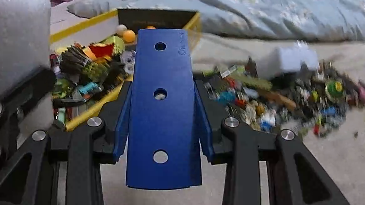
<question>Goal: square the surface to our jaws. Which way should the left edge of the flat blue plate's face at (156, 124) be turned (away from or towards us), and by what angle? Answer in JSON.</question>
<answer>{"turn": "away", "degrees": 2}</answer>
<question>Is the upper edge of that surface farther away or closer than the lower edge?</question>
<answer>Farther away</answer>
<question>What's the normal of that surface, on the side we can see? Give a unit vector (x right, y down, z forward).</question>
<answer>(0.14, -0.38, -0.91)</answer>
